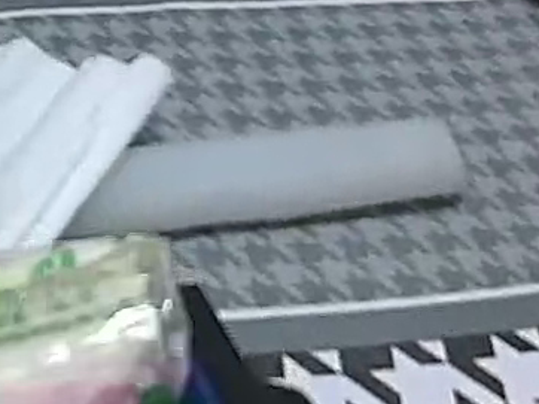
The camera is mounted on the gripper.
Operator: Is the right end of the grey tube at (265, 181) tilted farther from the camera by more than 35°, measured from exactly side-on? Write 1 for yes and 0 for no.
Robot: 0
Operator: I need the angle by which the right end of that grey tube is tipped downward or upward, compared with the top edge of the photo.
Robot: 7° up
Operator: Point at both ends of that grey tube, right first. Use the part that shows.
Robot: (464, 156) and (63, 202)
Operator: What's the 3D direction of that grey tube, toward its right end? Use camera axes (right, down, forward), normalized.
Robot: [0.97, -0.10, 0.23]
